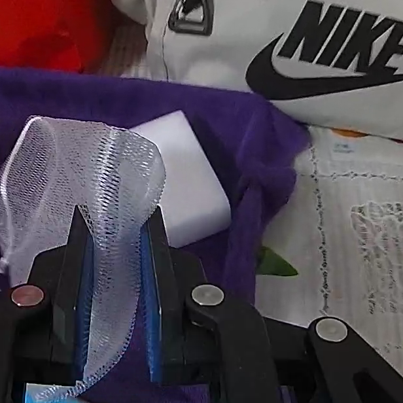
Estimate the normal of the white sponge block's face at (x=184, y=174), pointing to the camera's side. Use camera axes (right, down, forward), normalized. (-0.04, -0.52, -0.85)
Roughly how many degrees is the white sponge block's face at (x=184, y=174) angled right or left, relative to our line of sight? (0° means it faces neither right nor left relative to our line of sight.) Left by 6 deg
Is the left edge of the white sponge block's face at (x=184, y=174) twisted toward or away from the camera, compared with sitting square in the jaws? Away from the camera
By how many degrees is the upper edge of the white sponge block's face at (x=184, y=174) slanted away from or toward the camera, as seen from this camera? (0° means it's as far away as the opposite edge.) Away from the camera by 35 deg
